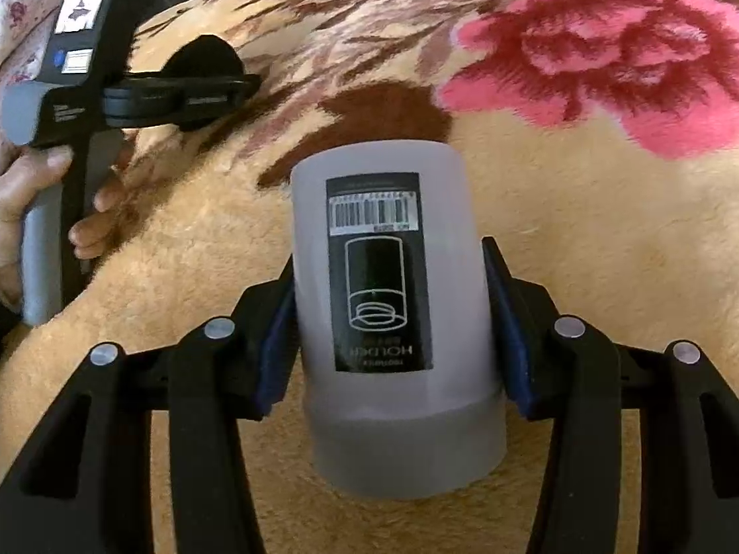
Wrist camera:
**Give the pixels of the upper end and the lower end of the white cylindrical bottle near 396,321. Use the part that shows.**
377,141 and 417,497

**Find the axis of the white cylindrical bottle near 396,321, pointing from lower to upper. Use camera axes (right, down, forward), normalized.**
x=-0.10, y=-0.99, z=0.03

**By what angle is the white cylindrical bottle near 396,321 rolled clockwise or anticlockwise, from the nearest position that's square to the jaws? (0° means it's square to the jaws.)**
8 degrees anticlockwise

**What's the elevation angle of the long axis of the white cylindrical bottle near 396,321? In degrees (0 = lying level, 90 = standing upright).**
26 degrees

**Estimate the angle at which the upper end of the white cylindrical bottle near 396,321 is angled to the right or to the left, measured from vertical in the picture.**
7 degrees left

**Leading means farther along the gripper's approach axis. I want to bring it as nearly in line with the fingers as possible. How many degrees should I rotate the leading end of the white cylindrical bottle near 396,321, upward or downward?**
turn it 57 degrees down

